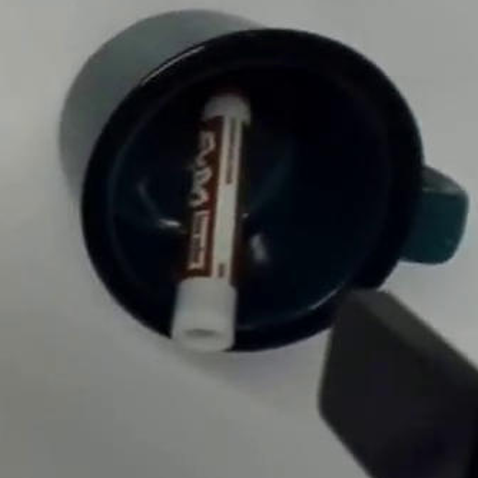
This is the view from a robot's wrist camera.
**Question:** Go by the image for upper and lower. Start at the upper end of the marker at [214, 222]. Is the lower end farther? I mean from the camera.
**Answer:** No.

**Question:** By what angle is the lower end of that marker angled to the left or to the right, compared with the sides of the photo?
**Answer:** 5° left.

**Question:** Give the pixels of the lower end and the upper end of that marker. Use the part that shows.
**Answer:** [203, 351] and [225, 91]

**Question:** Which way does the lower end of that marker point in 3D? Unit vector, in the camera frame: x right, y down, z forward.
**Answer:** x=-0.06, y=0.86, z=-0.50

